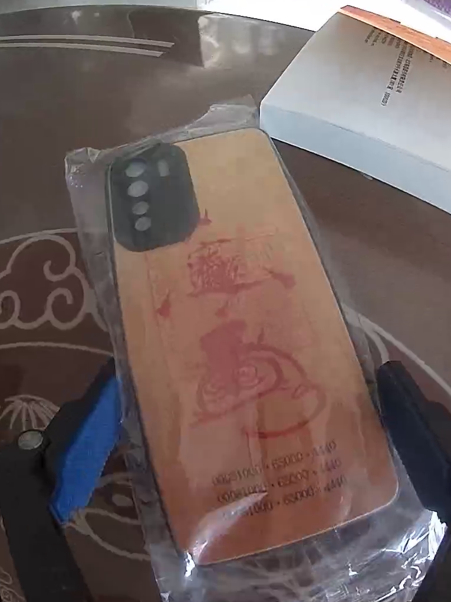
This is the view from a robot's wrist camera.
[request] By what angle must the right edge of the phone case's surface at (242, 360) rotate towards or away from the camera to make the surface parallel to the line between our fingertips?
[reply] Turn it 1° towards the camera
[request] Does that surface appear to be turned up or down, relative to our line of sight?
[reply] Up
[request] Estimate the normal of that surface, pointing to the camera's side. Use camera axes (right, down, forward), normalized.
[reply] [-0.05, -0.36, -0.93]
